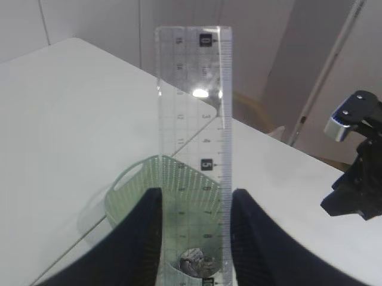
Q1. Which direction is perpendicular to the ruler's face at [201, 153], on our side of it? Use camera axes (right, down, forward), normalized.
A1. x=0.05, y=0.09, z=-1.00

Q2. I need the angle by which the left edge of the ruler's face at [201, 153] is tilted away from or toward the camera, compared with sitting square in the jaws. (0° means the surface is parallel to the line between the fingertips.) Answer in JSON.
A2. {"direction": "toward", "degrees": 3}

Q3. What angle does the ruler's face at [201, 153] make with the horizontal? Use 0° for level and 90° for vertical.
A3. 51°

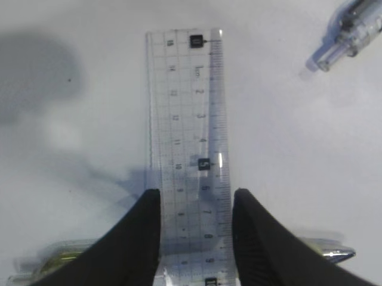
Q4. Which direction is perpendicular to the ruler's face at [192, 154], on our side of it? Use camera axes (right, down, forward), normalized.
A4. x=0.05, y=0.15, z=-0.99

